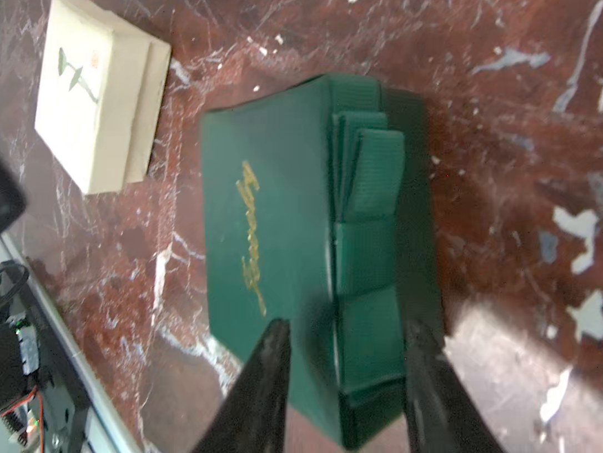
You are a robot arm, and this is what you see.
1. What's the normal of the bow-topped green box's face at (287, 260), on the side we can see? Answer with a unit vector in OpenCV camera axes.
x=-0.84, y=0.14, z=-0.53
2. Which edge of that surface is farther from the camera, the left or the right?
the left edge
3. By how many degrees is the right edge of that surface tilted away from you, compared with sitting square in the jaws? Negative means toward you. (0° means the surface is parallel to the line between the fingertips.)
-50
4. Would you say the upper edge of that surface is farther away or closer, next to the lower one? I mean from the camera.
closer
